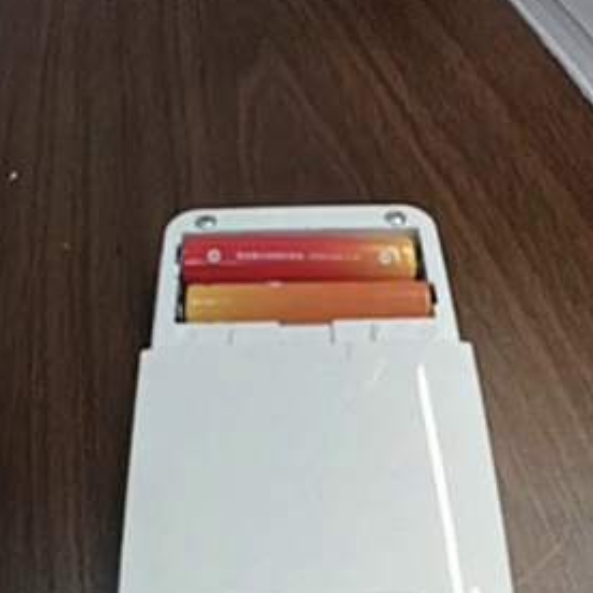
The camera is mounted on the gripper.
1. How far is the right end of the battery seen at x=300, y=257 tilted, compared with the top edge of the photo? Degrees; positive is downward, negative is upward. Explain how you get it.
Ends: right x=417, y=258; left x=183, y=259
Result: 0
